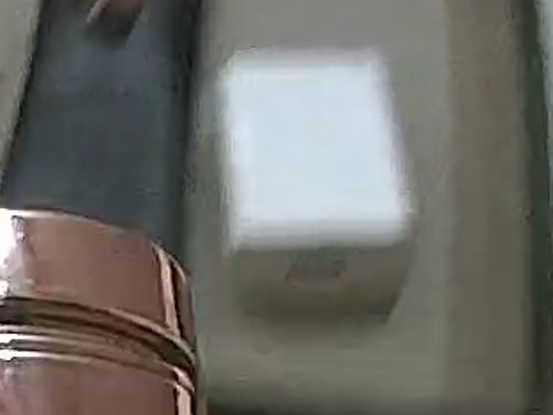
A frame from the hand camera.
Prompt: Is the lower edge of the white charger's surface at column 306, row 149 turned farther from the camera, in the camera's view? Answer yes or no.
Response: No.

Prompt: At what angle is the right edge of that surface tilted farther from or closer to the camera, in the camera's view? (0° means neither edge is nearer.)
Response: Farther by 6°.

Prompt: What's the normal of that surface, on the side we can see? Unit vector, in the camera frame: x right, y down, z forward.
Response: (0.06, -0.60, -0.80)

